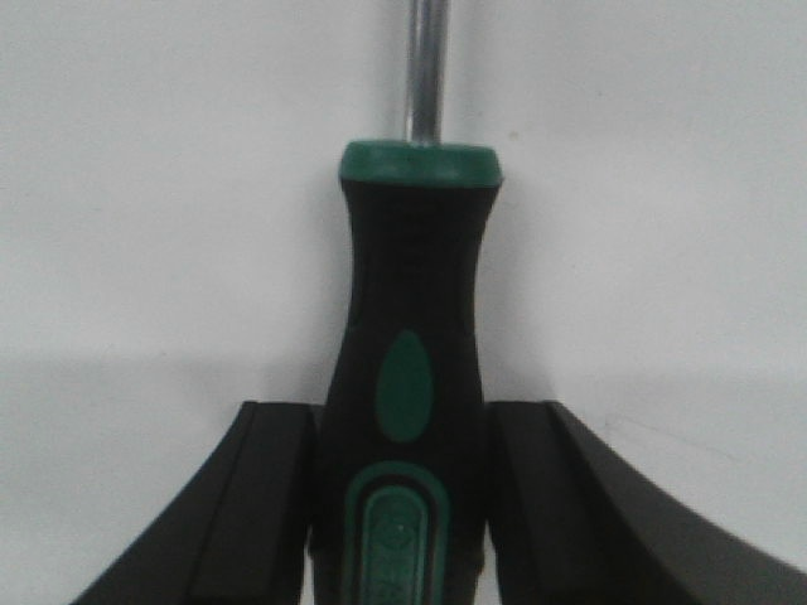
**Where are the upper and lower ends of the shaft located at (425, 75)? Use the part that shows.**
(428, 0) and (422, 144)

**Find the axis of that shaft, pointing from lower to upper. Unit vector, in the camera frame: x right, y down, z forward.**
[0.04, -0.96, -0.27]

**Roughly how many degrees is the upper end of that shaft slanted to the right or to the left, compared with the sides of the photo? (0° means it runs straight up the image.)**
2 deg to the right

